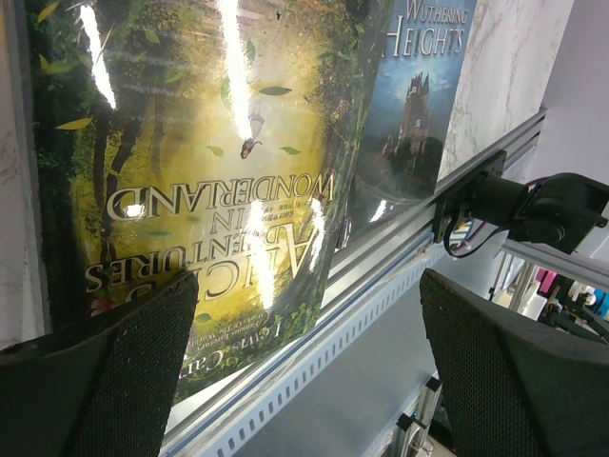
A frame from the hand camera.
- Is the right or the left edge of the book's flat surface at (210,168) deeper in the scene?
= right
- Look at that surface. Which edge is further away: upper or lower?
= lower
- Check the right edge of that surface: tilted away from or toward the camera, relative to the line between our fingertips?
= away
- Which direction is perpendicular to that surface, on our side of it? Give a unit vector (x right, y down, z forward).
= x=0.72, y=0.38, z=-0.58
